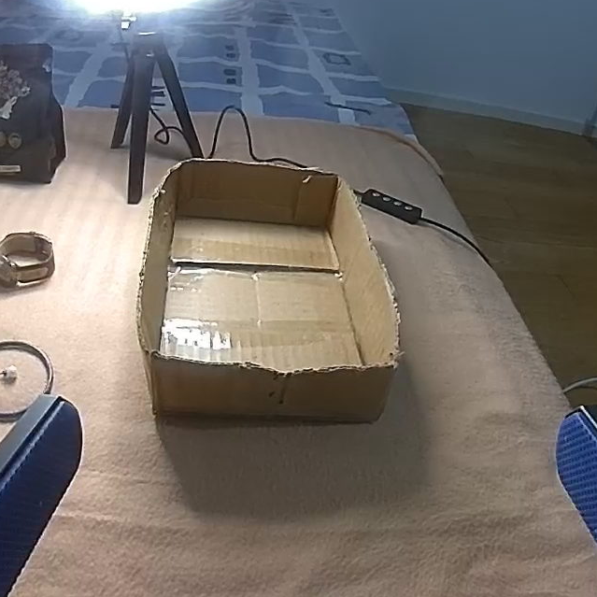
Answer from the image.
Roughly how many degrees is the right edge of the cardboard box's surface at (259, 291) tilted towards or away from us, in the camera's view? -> Away by 10°.
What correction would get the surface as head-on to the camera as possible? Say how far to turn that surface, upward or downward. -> Turn it down by 51°.
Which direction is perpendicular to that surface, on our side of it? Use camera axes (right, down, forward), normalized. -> [0.16, -0.76, -0.63]
